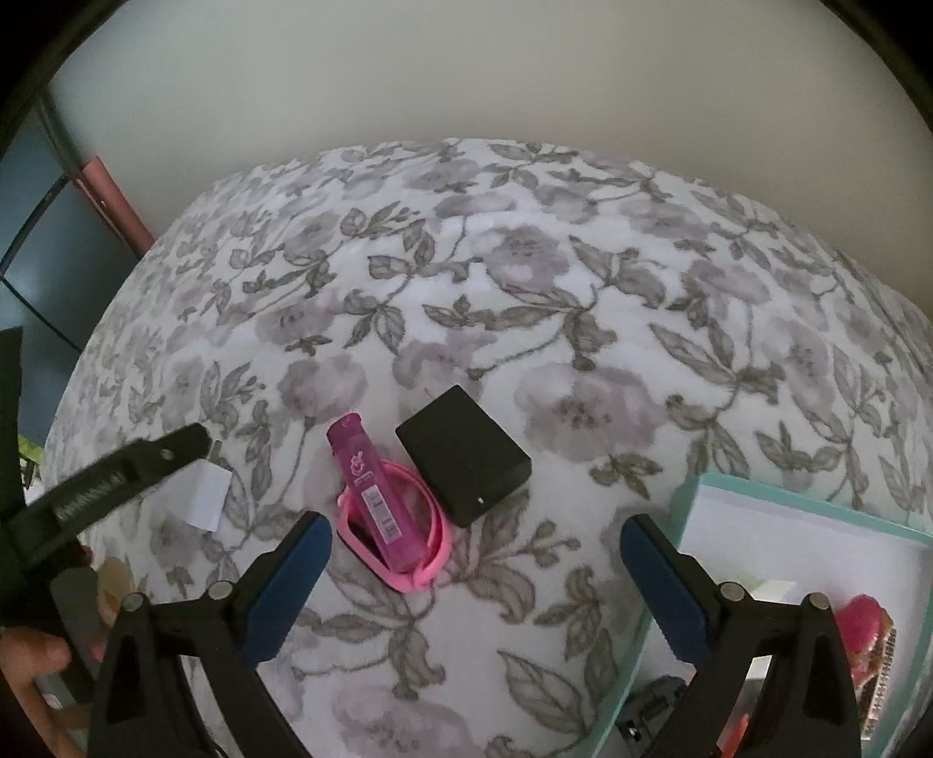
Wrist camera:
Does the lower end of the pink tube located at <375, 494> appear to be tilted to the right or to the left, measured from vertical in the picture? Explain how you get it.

Ends: lower <416, 567>; upper <338, 418>
Result: Right.

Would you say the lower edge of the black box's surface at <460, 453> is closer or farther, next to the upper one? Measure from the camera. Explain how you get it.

Normal (right, down, forward): [-0.19, -0.53, -0.82]
Result: Closer.

